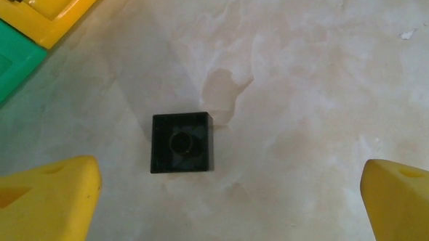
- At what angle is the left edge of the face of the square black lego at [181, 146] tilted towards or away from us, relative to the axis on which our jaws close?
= 6 deg away from us
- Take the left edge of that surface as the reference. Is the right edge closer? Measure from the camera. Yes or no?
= Yes
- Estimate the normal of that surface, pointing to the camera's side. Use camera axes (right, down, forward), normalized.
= x=-0.16, y=-0.19, z=-0.97
